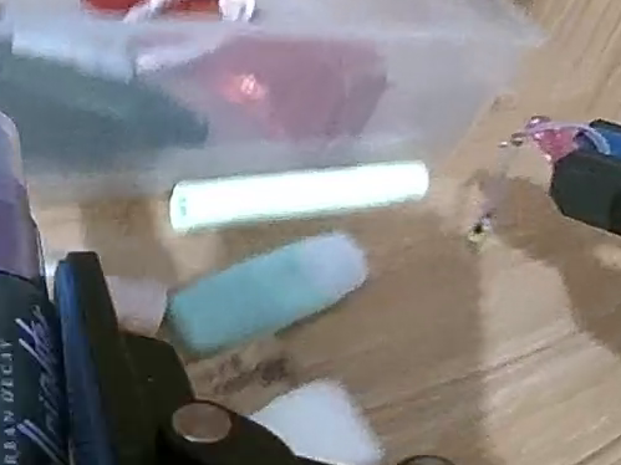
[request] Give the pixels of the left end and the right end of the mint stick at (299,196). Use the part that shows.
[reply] (167,209) and (429,179)
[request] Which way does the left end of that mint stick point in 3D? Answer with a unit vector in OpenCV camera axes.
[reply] x=-0.81, y=0.10, z=-0.57
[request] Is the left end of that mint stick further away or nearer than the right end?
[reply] Nearer.
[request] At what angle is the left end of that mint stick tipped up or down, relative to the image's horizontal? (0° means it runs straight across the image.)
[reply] 6 degrees down.
